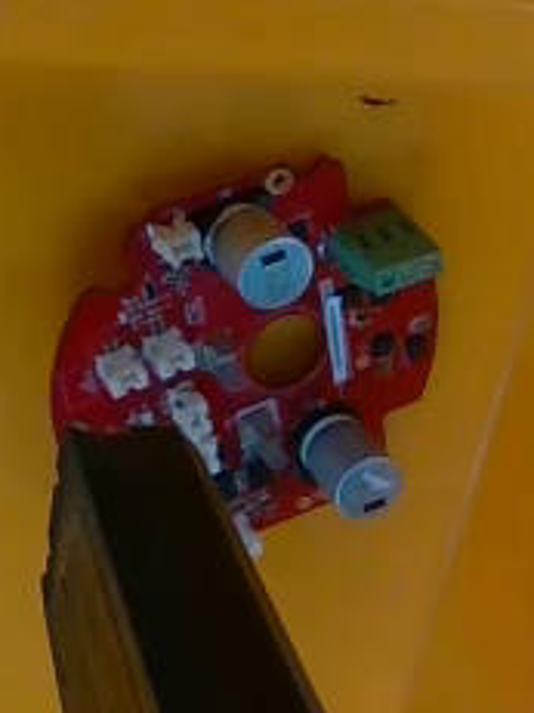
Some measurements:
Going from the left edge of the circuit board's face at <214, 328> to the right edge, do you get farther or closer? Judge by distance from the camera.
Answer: farther
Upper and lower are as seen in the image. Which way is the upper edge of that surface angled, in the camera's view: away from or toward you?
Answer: toward
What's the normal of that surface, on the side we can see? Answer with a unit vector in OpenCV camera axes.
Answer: x=0.50, y=0.54, z=-0.67
